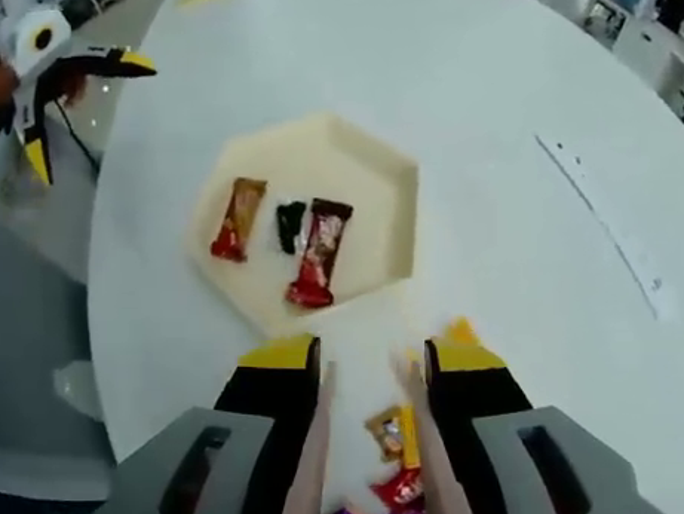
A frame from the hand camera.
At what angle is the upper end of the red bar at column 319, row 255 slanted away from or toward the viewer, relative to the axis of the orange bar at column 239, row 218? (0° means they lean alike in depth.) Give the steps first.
Ends: upper column 333, row 201; lower column 306, row 309
Axis, lower to upper (right, down, forward): (0.20, -0.91, 0.37)
Other ends: upper column 253, row 176; lower column 226, row 259
Other axis, lower to upper: (0.11, -0.89, 0.44)
Result: 5° toward the viewer.

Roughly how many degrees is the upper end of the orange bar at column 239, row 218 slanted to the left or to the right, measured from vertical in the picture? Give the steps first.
Ends: upper column 253, row 176; lower column 226, row 259
Result: 18° to the right.

